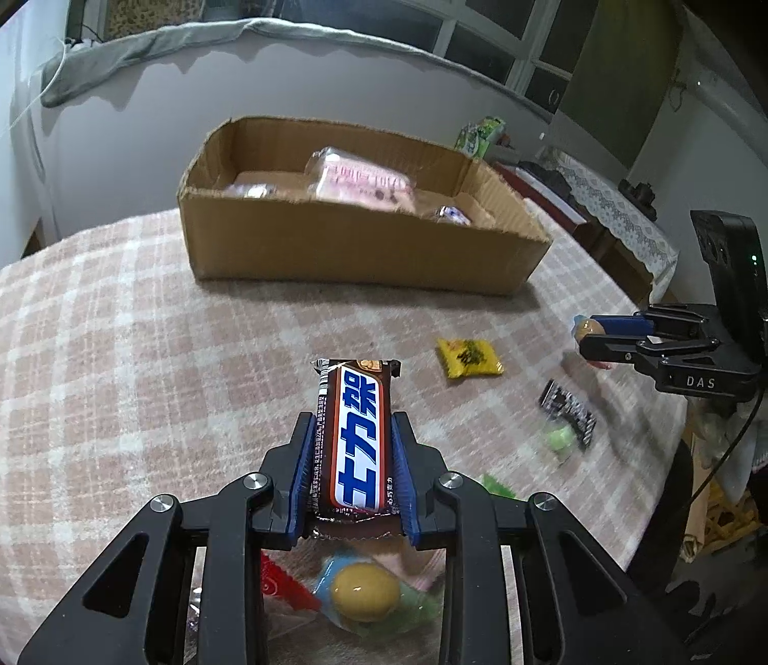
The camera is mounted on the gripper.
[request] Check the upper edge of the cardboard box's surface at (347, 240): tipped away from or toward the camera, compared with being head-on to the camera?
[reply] toward the camera
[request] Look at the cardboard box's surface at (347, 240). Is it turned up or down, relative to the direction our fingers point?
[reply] down
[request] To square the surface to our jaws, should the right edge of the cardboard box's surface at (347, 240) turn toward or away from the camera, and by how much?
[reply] turn it toward the camera by 7 degrees
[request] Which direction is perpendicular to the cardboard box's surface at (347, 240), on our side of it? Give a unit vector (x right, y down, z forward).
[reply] [0.17, 0.84, -0.51]
